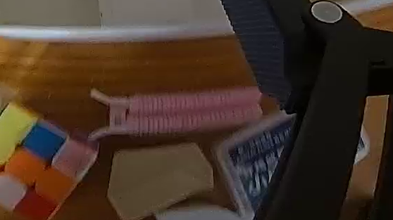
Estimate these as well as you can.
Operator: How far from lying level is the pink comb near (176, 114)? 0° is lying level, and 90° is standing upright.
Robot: 1°.
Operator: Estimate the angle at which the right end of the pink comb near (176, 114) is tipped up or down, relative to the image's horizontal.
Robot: 4° up.
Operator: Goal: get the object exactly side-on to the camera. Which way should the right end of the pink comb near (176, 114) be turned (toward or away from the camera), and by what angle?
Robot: Turn it 10° toward the camera.
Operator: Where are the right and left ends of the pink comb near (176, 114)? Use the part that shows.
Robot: (262, 104) and (90, 116)
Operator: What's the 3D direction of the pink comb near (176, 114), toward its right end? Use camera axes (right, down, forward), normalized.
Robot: x=0.98, y=-0.06, z=0.22
